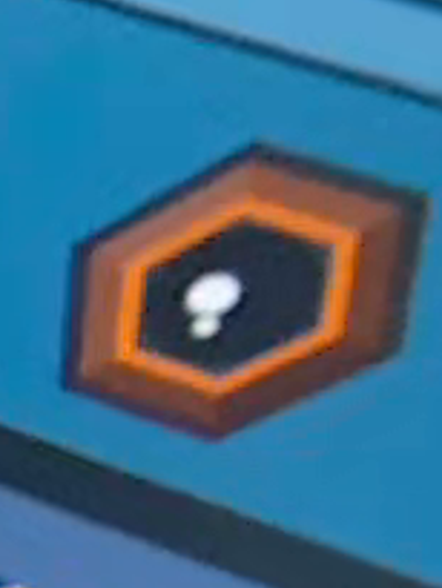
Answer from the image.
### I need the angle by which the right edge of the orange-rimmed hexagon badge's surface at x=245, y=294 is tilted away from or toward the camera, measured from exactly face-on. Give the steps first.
Normal (right, down, forward): [-0.13, 0.45, -0.88]
Result: Toward the camera by 8 degrees

